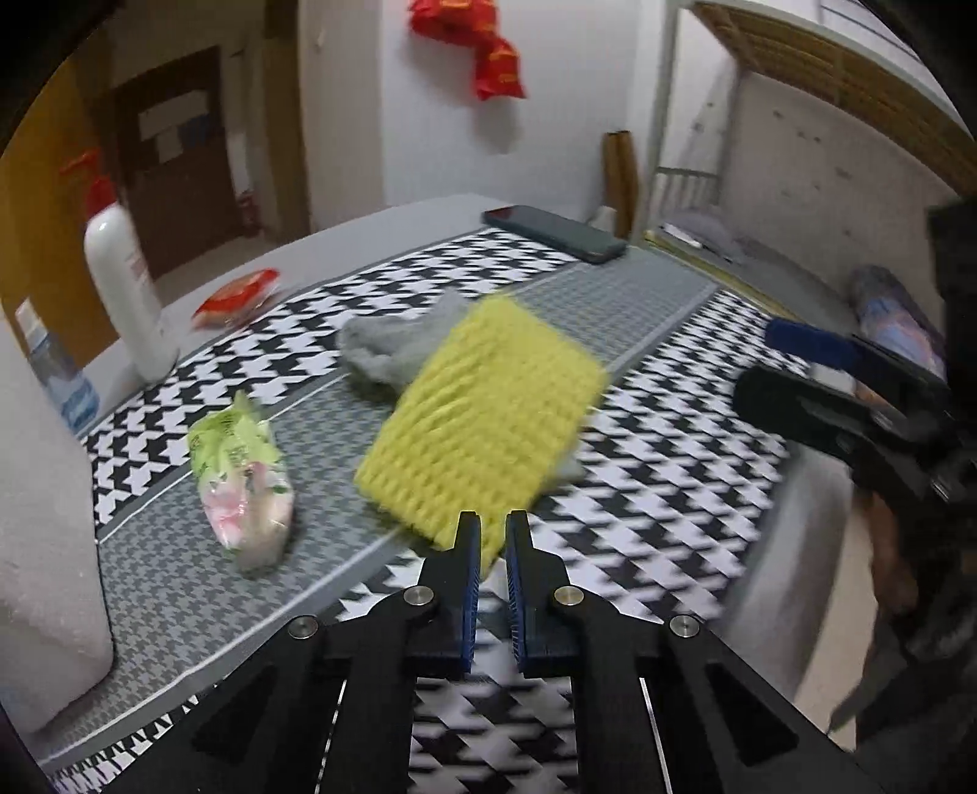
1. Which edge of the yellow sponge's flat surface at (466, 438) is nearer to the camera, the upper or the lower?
Lower.
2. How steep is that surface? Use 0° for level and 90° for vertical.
31°.
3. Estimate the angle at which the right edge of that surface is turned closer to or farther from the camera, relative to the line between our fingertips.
11° farther.
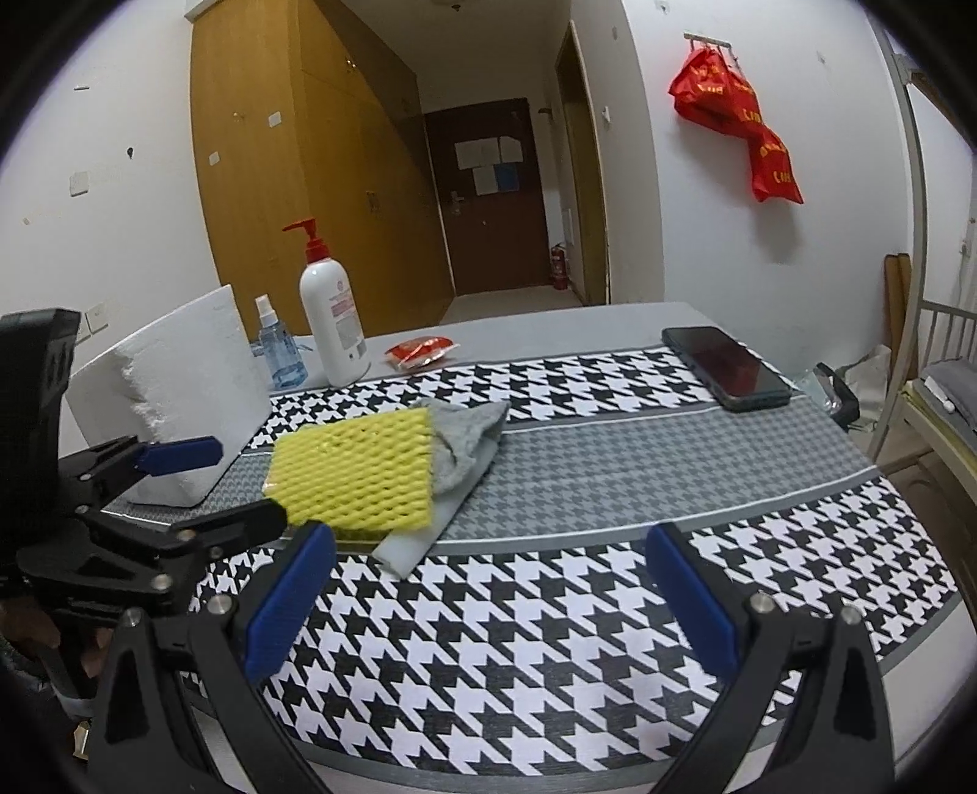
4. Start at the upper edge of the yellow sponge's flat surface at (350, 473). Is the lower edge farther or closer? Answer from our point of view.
Closer.
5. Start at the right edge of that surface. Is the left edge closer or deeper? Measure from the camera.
Deeper.
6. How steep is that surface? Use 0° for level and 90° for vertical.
31°.
